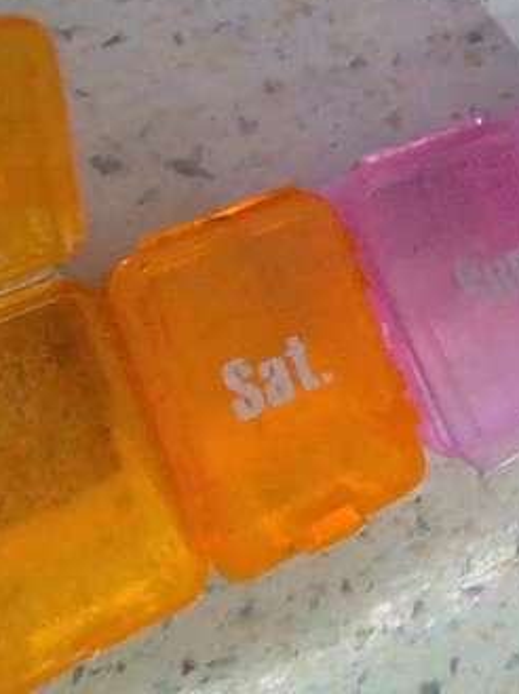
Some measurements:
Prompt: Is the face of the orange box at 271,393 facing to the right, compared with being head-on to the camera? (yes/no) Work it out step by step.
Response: Normal (right, down, forward): [0.21, 0.04, -0.98]
Result: yes

